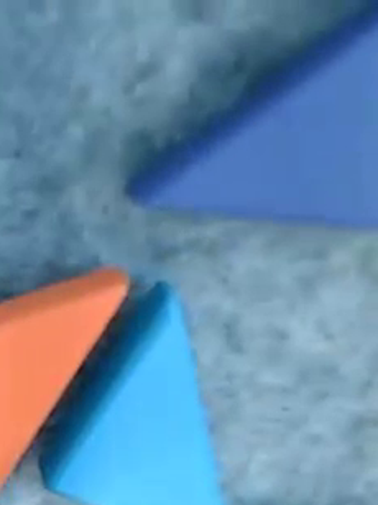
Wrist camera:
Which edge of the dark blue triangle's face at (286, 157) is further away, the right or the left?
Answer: The right edge
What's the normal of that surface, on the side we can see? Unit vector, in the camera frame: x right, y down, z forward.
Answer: x=0.26, y=0.23, z=-0.94
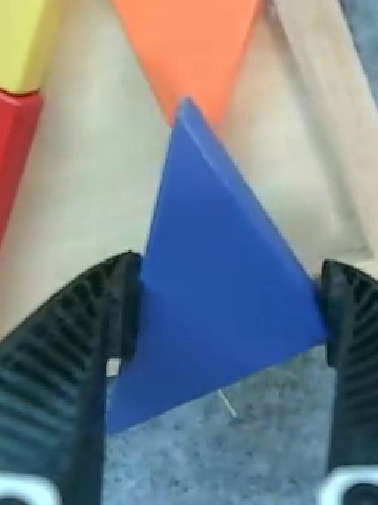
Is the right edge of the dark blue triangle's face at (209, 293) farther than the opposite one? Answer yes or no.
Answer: No
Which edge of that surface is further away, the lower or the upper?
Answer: The lower edge
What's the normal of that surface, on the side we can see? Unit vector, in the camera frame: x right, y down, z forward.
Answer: x=-0.27, y=0.42, z=-0.87
